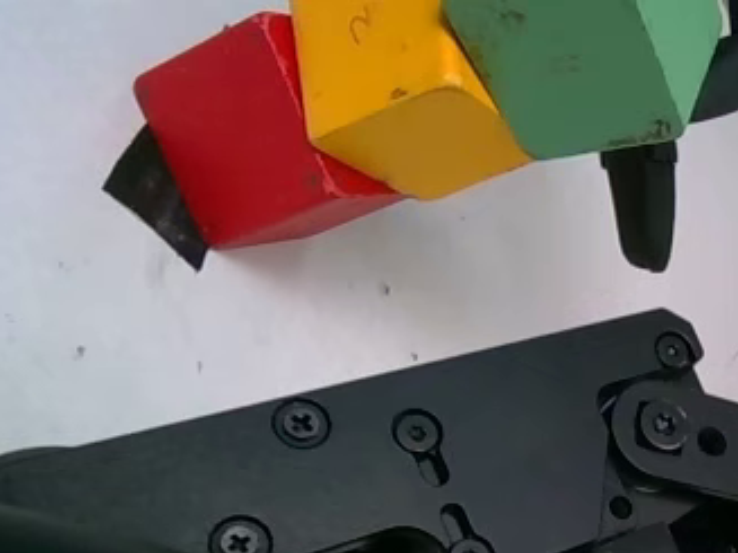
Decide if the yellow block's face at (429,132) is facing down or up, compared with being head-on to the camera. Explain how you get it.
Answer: Normal (right, down, forward): (0.06, 0.92, -0.40)
Result: down
